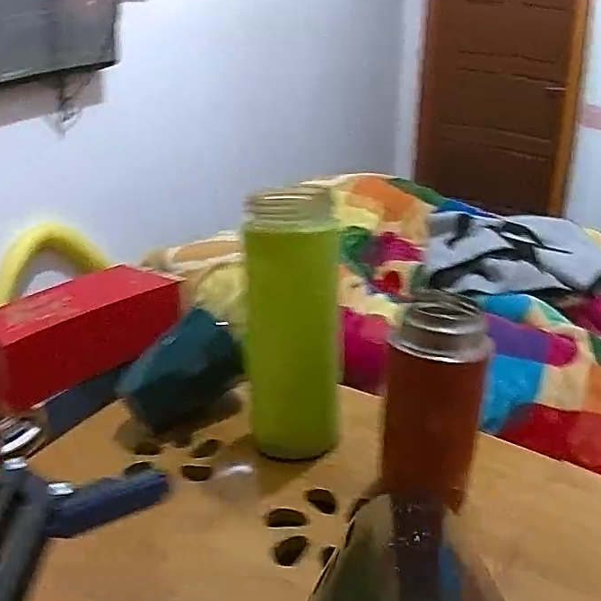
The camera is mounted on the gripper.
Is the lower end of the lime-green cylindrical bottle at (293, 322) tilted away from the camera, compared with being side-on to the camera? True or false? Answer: True
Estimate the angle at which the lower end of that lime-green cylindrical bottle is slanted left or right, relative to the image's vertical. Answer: 1 degree right
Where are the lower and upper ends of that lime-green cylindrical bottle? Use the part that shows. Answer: (299, 459) and (292, 187)
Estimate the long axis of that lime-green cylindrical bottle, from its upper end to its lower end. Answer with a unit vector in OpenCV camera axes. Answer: (0.03, 0.95, 0.32)
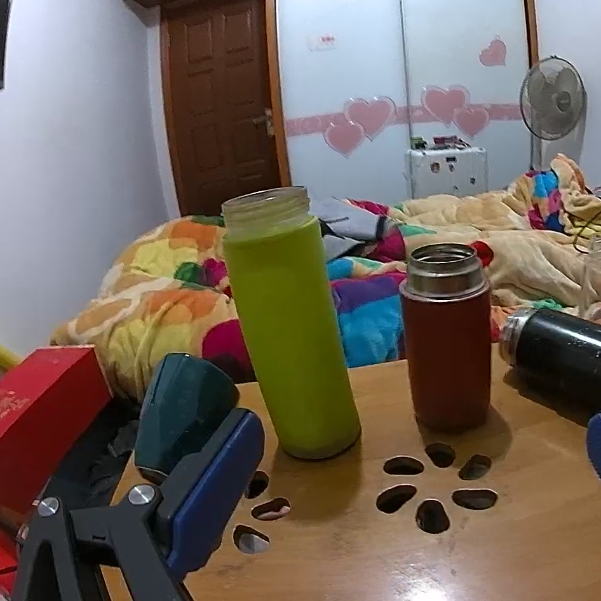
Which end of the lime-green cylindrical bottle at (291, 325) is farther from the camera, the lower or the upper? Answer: Lower
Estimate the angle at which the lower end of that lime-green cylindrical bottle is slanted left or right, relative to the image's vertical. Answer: 13 degrees right
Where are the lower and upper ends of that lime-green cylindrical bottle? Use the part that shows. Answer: (328, 456) and (265, 190)
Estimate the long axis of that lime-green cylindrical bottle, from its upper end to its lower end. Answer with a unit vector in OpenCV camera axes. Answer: (0.20, 0.92, 0.34)
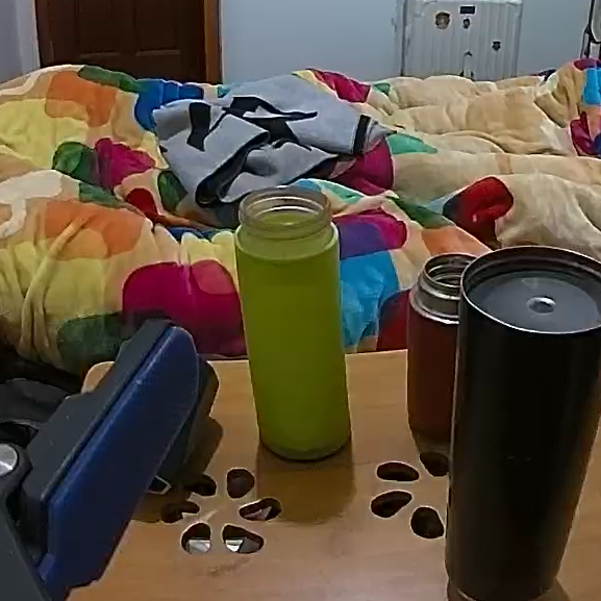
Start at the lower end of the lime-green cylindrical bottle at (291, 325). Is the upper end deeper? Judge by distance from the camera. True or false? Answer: False
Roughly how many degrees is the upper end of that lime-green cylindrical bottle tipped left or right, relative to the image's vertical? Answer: 5 degrees left
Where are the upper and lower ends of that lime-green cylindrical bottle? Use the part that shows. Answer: (282, 188) and (307, 460)
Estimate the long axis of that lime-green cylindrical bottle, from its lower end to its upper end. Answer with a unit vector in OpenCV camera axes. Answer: (-0.05, -0.85, -0.53)
